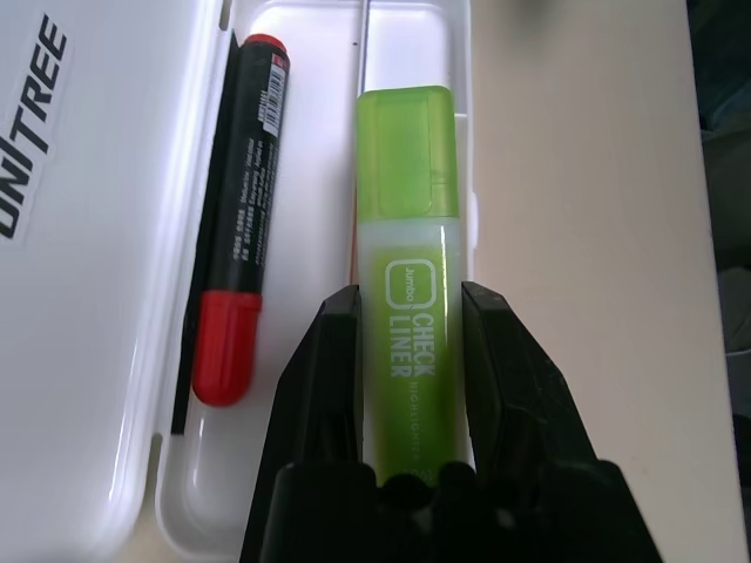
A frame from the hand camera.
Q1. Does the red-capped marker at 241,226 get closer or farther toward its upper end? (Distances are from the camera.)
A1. Farther.

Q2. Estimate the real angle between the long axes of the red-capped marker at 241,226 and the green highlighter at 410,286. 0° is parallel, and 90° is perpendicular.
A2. 9°.

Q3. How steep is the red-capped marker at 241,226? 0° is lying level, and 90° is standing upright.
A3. 1°.

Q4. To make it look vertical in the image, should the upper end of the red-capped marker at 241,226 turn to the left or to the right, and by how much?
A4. Turn it 8° to the left.

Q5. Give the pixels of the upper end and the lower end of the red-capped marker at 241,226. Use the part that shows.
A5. 267,35 and 218,406

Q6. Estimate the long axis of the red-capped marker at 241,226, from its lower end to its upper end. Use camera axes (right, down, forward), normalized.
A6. x=0.05, y=-0.97, z=0.24

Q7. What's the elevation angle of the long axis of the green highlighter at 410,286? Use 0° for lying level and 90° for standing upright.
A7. 9°.

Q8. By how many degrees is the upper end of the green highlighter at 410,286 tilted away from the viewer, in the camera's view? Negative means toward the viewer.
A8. 7

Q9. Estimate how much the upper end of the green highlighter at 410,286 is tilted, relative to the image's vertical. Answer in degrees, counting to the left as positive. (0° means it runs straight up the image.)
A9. 2

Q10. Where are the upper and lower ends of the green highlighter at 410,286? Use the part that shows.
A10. 402,88 and 418,485

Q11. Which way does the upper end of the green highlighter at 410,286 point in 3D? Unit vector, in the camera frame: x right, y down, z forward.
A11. x=-0.03, y=-0.99, z=0.11

